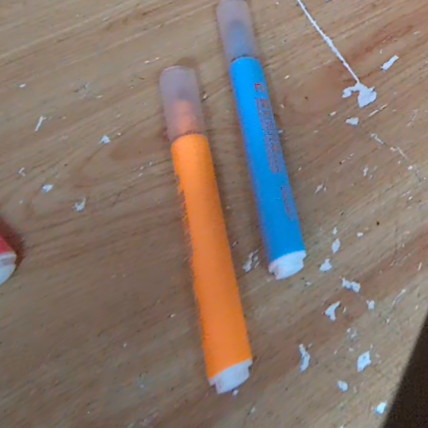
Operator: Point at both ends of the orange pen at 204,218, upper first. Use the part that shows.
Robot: 177,65 and 234,389
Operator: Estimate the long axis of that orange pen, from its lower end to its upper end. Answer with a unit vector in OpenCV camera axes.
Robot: (-0.24, -0.91, 0.33)
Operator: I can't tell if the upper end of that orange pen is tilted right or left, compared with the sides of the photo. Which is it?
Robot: Left.
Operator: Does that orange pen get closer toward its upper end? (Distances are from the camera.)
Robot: No.
